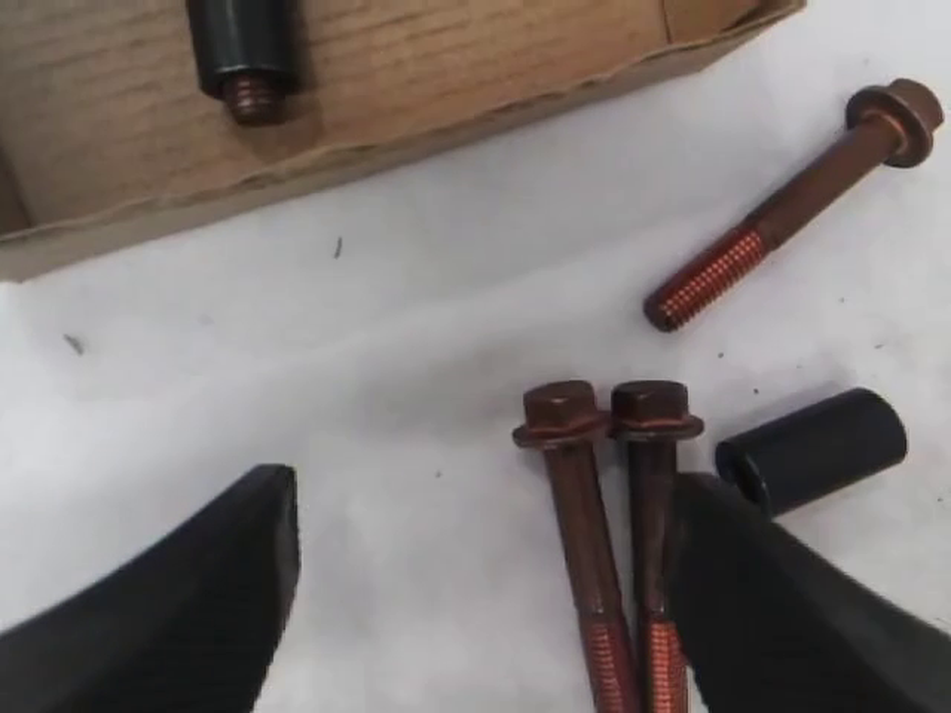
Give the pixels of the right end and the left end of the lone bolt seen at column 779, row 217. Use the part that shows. column 931, row 91 and column 651, row 323
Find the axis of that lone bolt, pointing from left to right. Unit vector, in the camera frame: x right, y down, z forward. x=0.77, y=-0.63, z=0.05
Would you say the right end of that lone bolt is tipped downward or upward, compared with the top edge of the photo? Up
